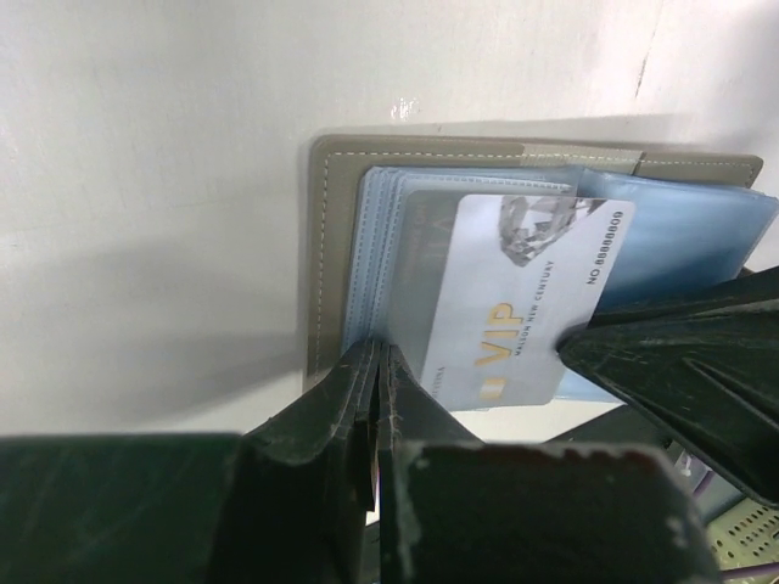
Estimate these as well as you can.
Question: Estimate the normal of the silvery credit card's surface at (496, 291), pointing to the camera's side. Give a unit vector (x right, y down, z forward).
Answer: [0.19, 0.53, -0.82]

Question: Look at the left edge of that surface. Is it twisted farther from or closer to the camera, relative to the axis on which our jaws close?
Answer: Closer

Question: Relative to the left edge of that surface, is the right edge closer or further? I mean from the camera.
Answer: Further

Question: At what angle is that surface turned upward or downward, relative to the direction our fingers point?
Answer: 17° up

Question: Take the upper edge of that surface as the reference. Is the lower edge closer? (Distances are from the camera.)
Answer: No

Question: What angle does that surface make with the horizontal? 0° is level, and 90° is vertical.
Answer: 16°

